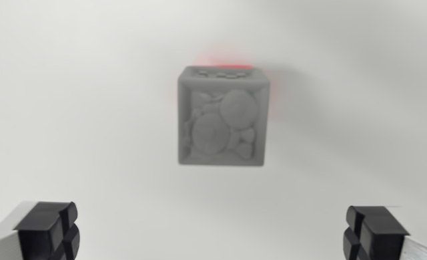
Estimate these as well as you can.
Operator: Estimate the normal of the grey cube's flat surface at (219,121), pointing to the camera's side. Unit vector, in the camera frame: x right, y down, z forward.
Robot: (-0.04, 0.28, -0.96)
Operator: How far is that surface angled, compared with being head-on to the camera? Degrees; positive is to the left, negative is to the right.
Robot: 1
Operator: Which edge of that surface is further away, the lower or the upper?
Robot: The lower edge.
